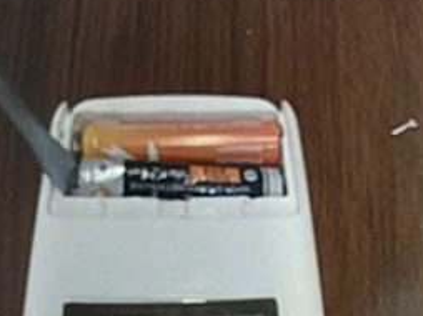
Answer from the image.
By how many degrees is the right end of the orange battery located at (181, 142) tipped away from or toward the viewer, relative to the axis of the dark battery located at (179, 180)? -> toward by 1°
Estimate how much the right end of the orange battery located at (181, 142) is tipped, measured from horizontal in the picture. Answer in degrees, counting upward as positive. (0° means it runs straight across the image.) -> -1
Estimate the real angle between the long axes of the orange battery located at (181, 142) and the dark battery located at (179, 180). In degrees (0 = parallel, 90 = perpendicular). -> 2°
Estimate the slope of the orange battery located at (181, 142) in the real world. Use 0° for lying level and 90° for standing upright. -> 21°
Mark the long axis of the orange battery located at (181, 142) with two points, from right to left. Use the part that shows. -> (280, 144) and (82, 140)
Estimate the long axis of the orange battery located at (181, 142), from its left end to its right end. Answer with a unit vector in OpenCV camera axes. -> [1.00, 0.02, 0.02]
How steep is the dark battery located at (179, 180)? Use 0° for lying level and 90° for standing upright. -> 22°
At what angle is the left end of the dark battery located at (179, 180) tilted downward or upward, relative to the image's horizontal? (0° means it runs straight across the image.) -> up by 2°
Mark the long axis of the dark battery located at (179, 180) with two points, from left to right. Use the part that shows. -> (74, 175) and (284, 184)
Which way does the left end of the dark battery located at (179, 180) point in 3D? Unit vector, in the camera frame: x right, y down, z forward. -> [-1.00, -0.04, -0.04]
